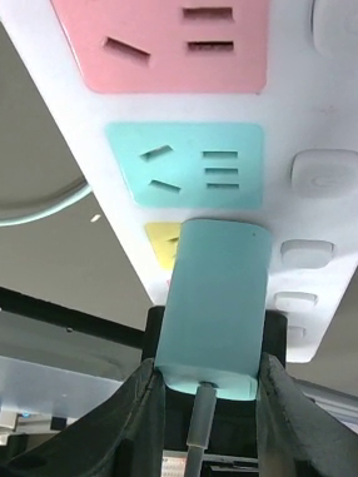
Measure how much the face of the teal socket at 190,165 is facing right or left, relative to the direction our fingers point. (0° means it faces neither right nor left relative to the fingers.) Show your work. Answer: Normal (right, down, forward): (-0.10, 0.88, -0.46)
Fingers: (0.05, -0.68, 0.73)
Result: Left by 4°
